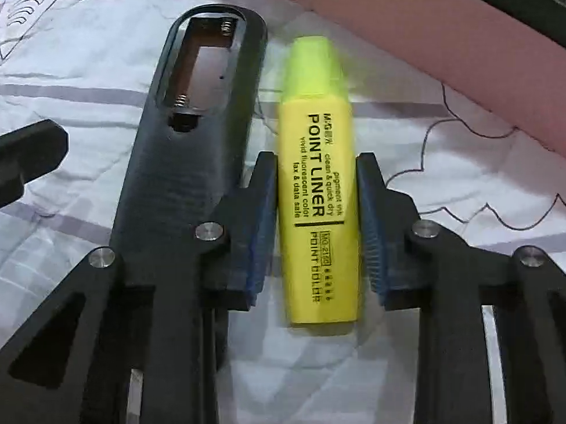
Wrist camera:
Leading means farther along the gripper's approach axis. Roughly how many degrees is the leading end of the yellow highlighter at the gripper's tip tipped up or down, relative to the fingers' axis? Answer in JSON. {"direction": "up", "degrees": 44}
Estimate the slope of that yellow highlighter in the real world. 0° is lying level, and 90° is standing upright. 4°
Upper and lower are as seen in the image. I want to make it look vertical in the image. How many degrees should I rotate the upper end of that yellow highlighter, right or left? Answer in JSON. {"turn": "right", "degrees": 2}
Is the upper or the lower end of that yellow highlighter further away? Upper
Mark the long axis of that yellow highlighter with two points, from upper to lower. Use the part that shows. (314, 36) and (323, 323)
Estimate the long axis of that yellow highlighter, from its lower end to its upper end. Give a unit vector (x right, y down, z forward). [0.00, -0.99, 0.15]
